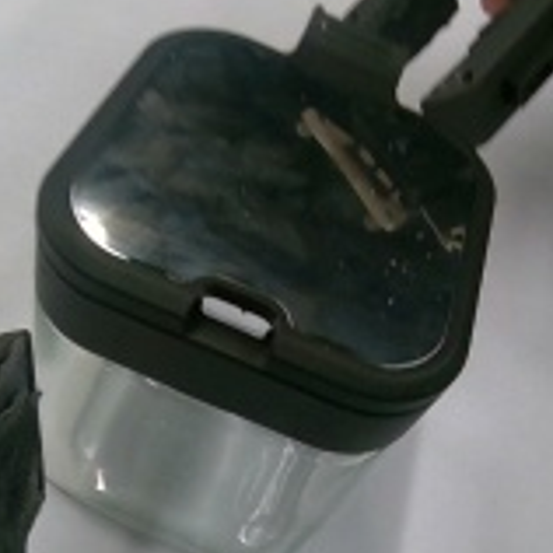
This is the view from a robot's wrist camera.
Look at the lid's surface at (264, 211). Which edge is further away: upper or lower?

upper

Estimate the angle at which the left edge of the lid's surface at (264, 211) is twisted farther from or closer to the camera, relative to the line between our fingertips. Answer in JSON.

{"direction": "closer", "degrees": 13}

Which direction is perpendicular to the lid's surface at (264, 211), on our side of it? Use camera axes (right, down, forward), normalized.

[0.25, -0.63, -0.74]

